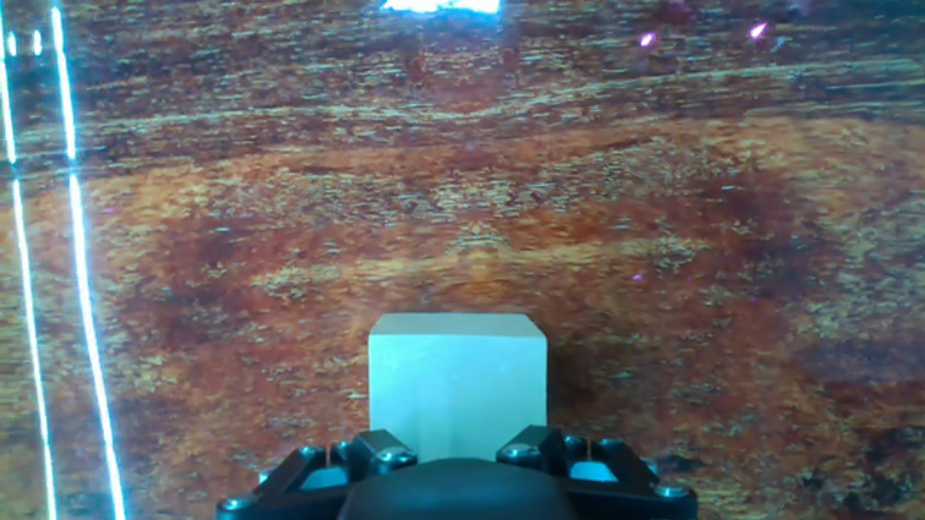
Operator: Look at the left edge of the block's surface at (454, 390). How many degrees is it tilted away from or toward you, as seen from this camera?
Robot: Away from me by 3°
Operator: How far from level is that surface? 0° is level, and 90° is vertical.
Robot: 2°
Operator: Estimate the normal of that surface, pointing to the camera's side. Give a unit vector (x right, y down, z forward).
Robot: x=-0.04, y=0.00, z=-1.00
